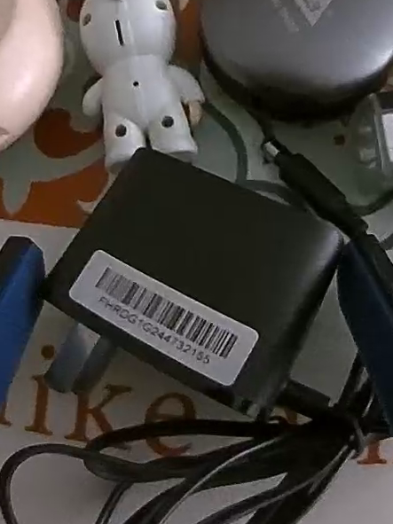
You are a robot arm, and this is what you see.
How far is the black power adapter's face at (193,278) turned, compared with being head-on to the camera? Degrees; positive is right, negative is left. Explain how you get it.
Normal (right, down, forward): (-0.10, -0.30, -0.95)
Result: -6
